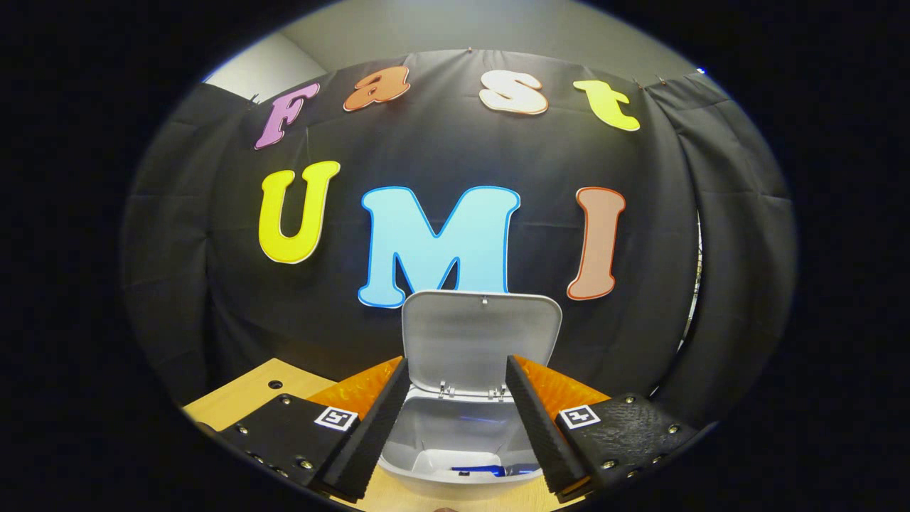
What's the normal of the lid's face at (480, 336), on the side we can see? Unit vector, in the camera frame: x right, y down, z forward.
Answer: x=-0.11, y=0.21, z=-0.97
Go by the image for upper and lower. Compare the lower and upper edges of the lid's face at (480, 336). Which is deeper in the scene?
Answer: Lower.
